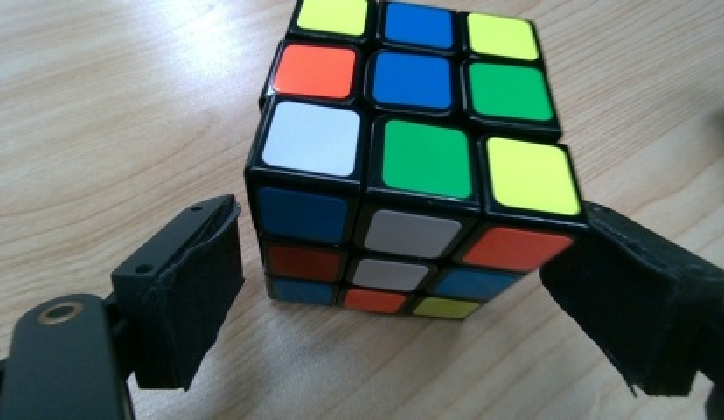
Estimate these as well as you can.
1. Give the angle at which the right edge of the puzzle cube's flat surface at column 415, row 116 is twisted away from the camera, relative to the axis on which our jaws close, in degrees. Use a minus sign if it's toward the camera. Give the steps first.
Normal (right, down, forward): (0.13, -0.50, -0.86)
Line between the fingertips: (1.00, 0.00, 0.02)
Result: 6
